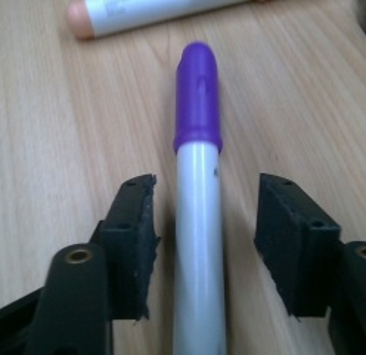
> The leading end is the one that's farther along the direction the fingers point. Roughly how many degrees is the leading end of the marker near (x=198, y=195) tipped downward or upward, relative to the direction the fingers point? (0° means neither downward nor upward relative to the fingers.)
52 deg upward
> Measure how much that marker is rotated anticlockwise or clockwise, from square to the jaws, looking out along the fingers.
1 deg clockwise
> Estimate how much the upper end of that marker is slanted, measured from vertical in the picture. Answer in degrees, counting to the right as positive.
0
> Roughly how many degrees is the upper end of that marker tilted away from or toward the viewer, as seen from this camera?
21 deg away from the viewer
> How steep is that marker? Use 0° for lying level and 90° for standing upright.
3 deg
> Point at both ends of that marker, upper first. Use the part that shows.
(x=197, y=43) and (x=197, y=354)
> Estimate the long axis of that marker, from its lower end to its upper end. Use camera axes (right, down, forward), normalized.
[0.02, -0.94, 0.35]
